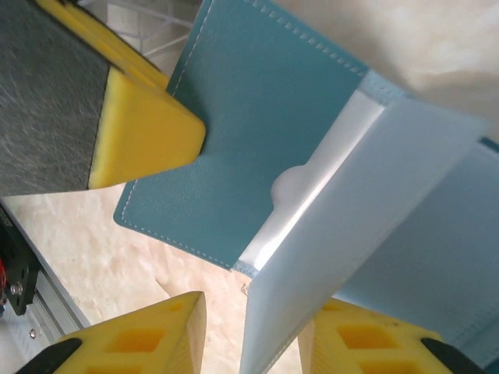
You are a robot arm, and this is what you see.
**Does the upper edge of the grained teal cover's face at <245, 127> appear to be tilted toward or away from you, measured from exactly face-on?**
toward me

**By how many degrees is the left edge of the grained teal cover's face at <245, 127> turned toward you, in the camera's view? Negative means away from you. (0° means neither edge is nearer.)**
1

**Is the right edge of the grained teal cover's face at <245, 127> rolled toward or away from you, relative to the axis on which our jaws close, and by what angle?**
away from me by 1 deg

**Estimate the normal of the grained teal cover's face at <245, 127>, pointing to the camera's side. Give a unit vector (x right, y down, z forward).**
[0.02, 0.42, -0.91]

